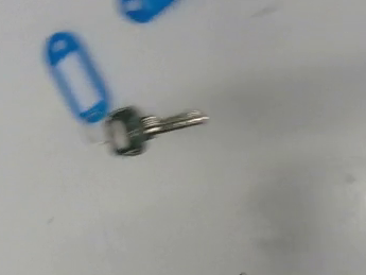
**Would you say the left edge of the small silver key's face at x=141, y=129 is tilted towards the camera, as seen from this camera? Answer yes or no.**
no

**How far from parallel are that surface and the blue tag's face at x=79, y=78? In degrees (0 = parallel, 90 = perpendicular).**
1°

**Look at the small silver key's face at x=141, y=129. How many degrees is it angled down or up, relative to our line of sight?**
5° up

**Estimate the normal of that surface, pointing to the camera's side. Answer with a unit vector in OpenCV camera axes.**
x=-0.30, y=-0.07, z=-0.95

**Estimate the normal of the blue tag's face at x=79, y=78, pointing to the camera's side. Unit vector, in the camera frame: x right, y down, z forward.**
x=-0.31, y=-0.07, z=-0.95

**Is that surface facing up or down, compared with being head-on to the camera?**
up

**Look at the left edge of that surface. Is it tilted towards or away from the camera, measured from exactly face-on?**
away

